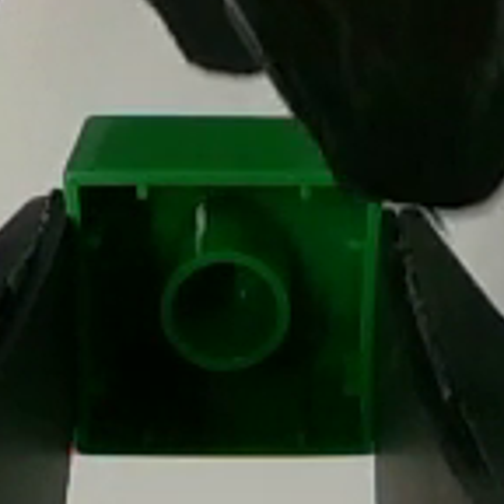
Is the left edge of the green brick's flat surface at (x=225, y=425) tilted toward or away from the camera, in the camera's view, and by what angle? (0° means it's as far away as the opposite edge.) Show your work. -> Normal (right, down, forward): x=0.03, y=0.34, z=-0.94
Result: Toward by 1 deg
